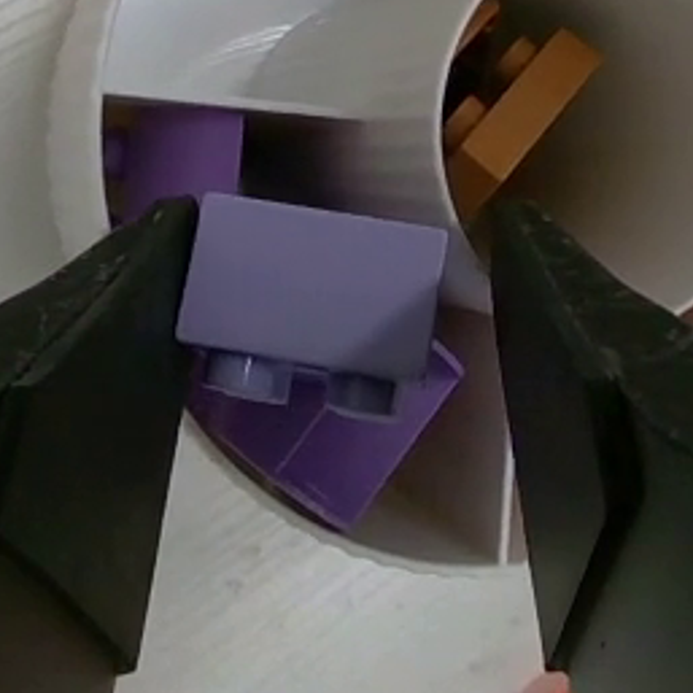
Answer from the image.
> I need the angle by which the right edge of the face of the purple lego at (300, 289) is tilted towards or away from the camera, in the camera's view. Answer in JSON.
{"direction": "towards", "degrees": 4}
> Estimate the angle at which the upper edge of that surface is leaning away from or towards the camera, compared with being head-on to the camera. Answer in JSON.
{"direction": "towards", "degrees": 3}
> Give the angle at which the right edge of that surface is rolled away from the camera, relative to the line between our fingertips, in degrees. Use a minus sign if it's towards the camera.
1
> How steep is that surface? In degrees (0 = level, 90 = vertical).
23°
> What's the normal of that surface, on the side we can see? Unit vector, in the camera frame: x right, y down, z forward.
[-0.02, 0.10, -0.99]
